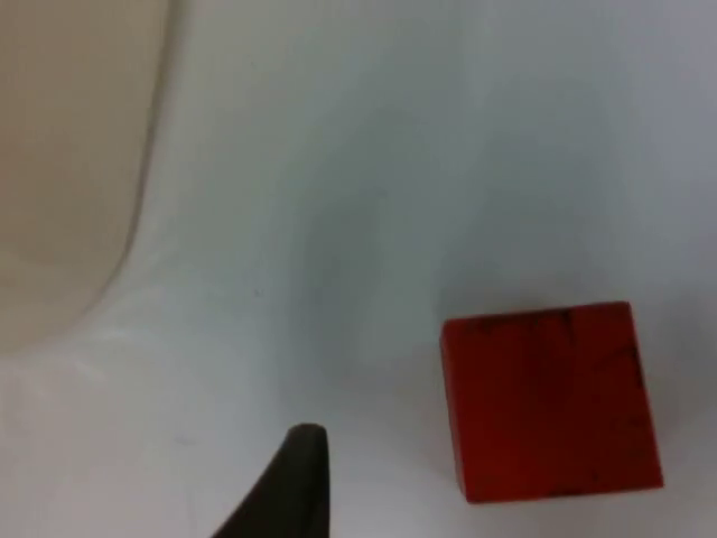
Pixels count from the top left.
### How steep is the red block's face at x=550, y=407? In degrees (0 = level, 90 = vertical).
2 deg

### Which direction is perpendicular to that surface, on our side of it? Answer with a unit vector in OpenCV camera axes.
[-0.12, -0.27, -0.96]

